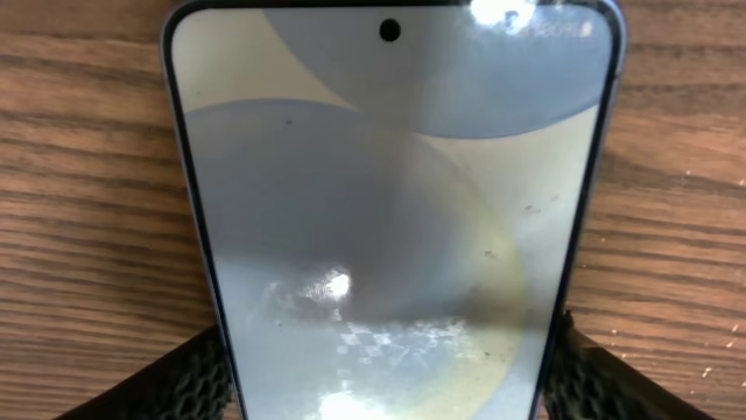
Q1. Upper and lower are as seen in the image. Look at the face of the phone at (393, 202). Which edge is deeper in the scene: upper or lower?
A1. Lower

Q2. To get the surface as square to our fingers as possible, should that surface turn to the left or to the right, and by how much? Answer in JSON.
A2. {"turn": "right", "degrees": 2}

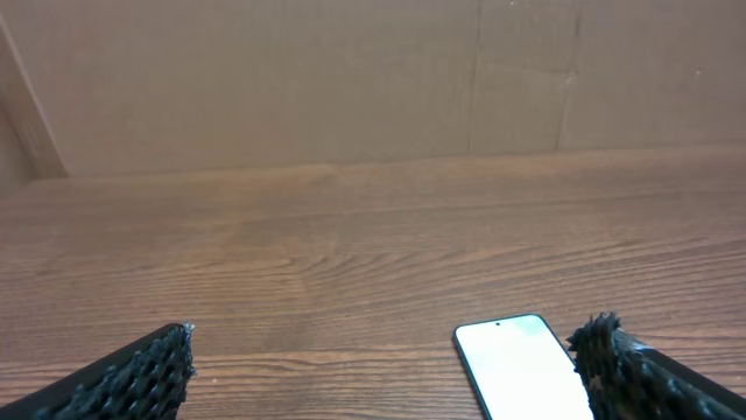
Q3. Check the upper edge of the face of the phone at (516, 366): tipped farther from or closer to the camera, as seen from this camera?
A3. Farther

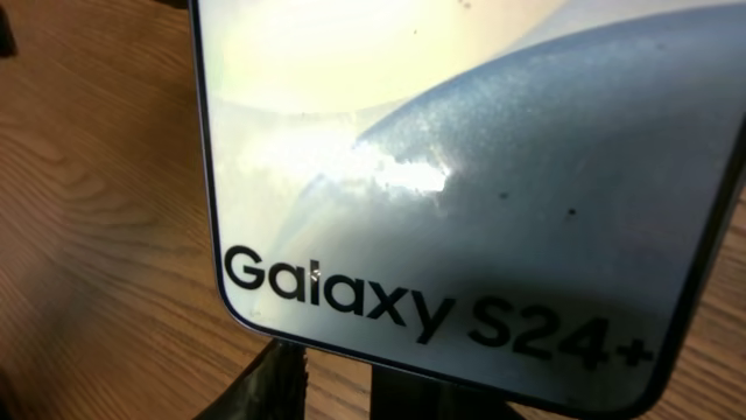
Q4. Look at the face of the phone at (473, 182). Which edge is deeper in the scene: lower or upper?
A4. Lower

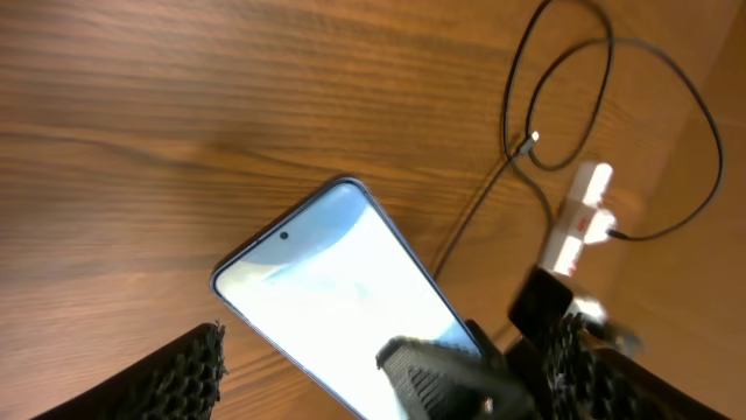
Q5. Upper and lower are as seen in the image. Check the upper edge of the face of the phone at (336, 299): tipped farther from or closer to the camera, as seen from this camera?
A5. Closer

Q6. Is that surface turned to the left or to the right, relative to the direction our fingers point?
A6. Right

